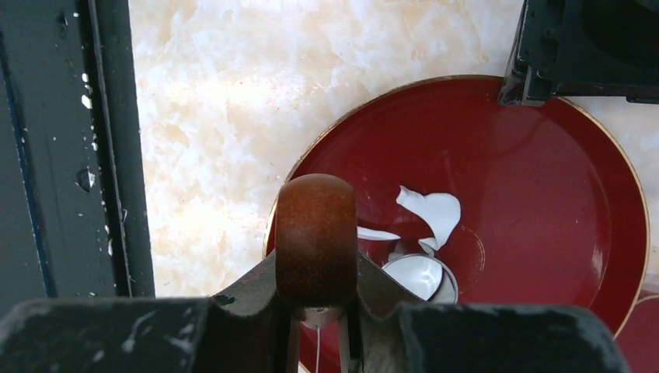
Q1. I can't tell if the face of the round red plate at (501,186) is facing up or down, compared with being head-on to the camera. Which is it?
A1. Down.

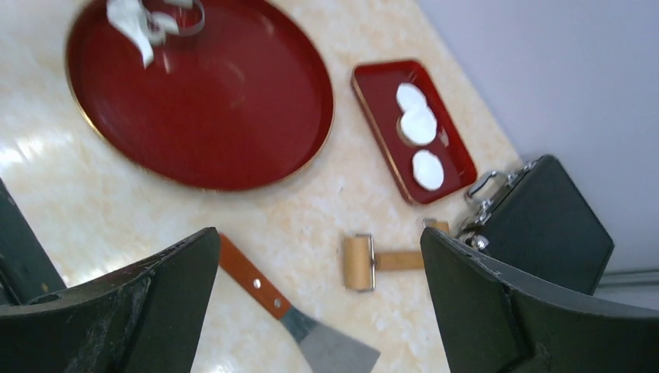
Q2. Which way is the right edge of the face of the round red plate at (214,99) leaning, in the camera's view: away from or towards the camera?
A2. Away.

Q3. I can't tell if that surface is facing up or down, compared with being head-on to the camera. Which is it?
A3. Up.

